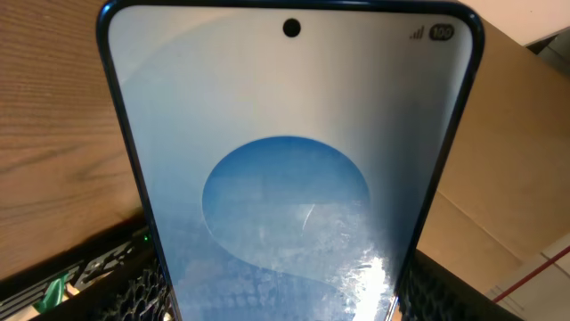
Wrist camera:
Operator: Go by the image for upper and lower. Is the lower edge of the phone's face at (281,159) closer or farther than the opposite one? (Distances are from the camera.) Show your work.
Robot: Normal (right, down, forward): x=-0.03, y=0.44, z=-0.90
Result: Farther
